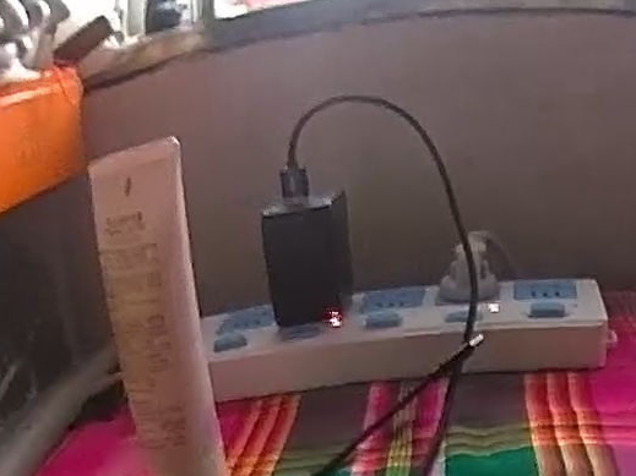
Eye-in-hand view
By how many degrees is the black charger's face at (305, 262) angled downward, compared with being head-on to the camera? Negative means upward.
15
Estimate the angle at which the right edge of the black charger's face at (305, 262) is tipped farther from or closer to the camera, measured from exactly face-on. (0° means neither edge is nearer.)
6° closer to the camera
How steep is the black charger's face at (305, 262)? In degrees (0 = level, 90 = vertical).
90°
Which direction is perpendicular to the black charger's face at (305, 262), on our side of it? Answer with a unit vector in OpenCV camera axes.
(-0.09, 0.23, -0.97)
